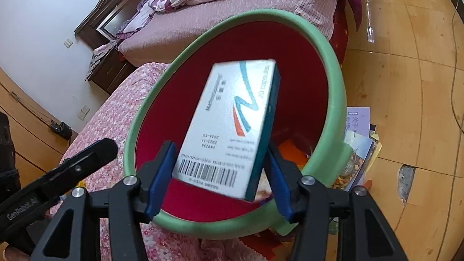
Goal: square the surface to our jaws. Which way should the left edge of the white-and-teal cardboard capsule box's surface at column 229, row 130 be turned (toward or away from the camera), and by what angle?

Turn it toward the camera by 26°

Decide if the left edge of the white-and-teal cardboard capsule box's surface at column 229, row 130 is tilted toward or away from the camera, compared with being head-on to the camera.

Away from the camera

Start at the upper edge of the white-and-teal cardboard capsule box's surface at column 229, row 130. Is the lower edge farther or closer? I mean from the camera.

Closer

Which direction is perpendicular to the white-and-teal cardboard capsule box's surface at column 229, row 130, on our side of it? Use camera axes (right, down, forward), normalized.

x=-0.38, y=-0.35, z=-0.86

